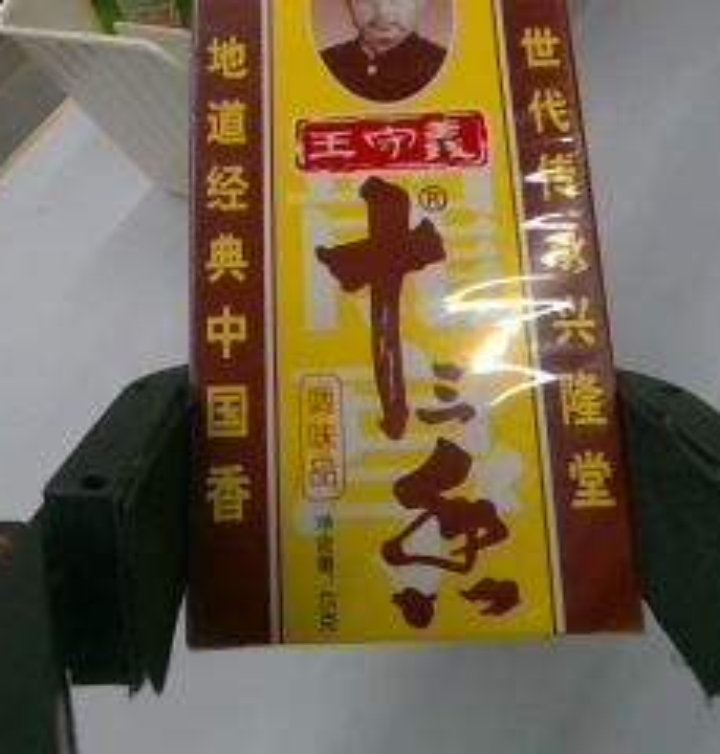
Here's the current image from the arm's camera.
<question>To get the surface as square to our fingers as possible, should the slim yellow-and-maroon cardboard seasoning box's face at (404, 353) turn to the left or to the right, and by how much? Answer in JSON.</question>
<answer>{"turn": "right", "degrees": 1}</answer>
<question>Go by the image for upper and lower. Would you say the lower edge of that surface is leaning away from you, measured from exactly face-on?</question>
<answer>no</answer>
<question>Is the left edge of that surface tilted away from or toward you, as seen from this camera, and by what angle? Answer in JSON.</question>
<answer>{"direction": "toward", "degrees": 6}</answer>
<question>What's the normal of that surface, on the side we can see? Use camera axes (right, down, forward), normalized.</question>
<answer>(0.03, -0.20, -0.98)</answer>
